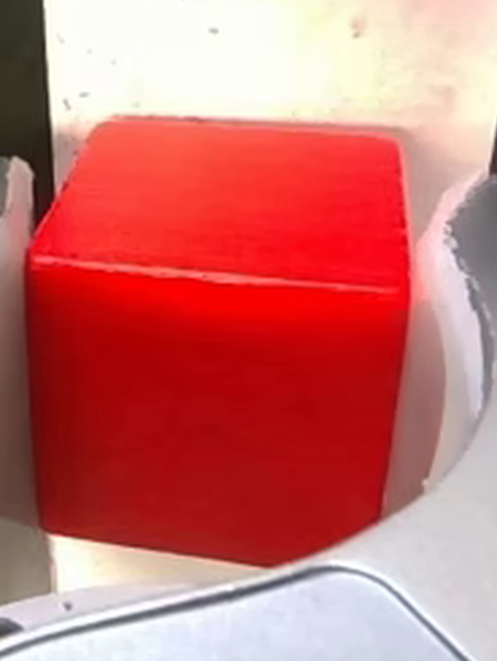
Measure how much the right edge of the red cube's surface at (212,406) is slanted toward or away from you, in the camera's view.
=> 8 deg toward.
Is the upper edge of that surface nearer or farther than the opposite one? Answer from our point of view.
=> Nearer.
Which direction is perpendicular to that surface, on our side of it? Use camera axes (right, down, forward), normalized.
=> (-0.08, 0.44, -0.90)
